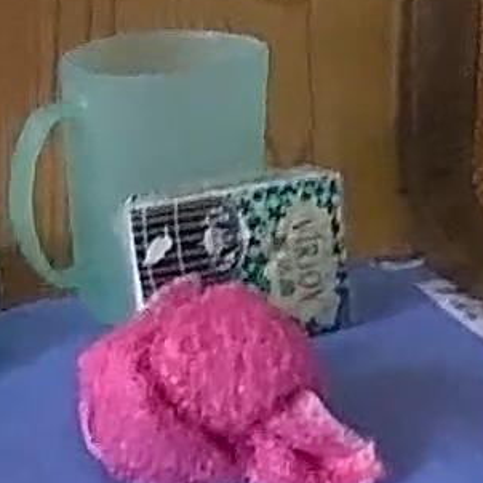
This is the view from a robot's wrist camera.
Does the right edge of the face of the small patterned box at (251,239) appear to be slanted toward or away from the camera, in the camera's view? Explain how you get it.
Normal (right, down, forward): [0.26, 0.08, -0.96]
Result: away

